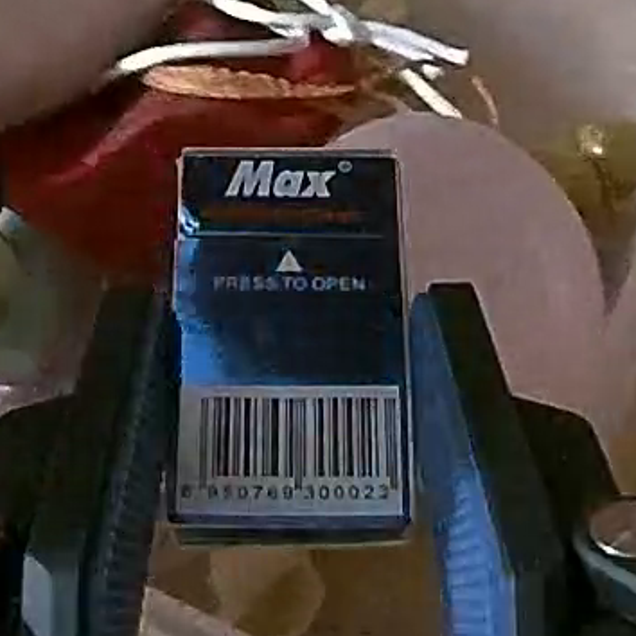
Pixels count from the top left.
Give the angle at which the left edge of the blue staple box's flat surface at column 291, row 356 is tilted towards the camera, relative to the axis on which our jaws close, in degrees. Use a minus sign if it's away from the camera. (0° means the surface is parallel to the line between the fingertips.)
-1

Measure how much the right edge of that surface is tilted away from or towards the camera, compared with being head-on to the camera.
0°

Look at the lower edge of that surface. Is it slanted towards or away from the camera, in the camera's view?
Towards

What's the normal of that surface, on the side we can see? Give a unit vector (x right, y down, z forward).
(0.02, -0.41, -0.91)

